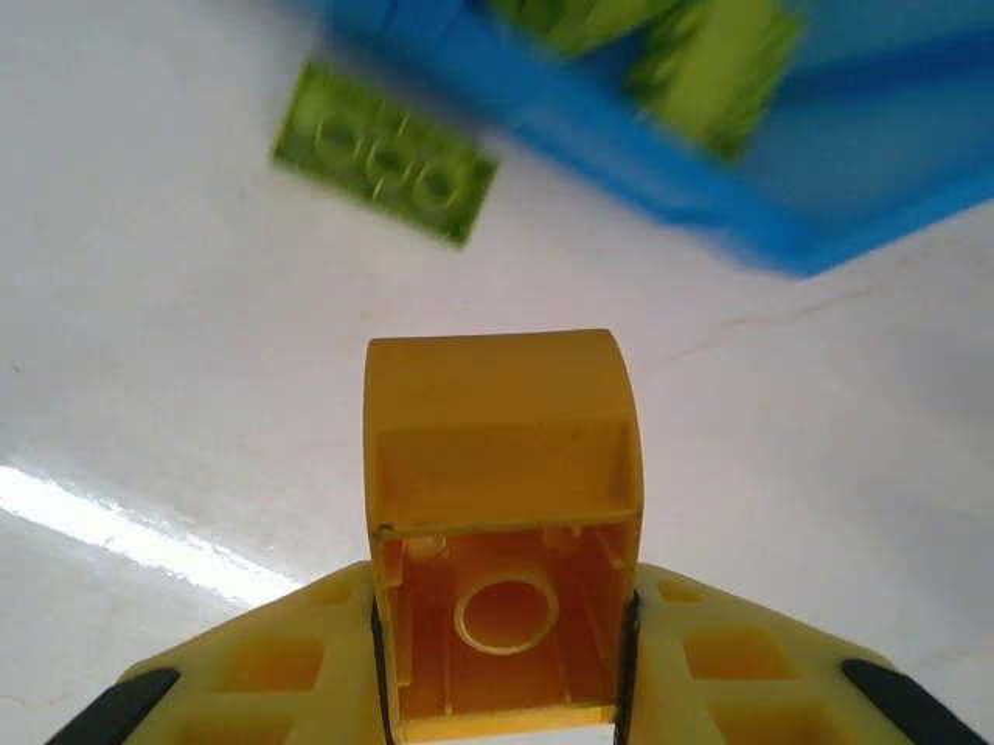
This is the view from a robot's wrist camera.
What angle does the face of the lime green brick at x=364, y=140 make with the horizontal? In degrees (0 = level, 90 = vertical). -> 2 degrees.
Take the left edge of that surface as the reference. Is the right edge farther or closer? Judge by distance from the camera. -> Farther.
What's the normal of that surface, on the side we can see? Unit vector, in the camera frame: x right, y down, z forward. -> (0.34, 0.29, -0.89)
